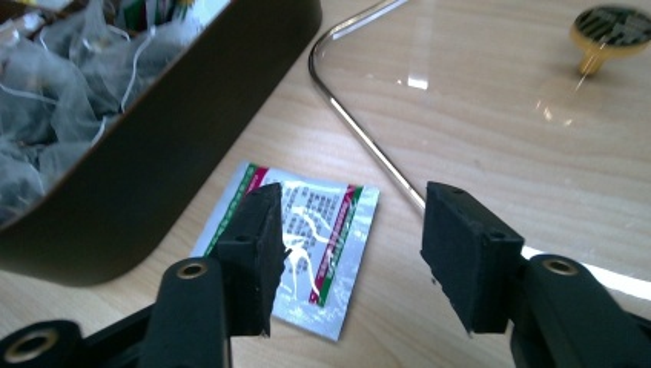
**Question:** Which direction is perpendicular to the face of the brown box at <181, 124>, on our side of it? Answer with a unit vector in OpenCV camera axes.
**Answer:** (0.87, 0.35, -0.34)

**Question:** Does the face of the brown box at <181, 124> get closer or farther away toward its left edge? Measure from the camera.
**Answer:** Closer

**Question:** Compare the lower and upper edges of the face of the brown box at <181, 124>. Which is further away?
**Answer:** Lower

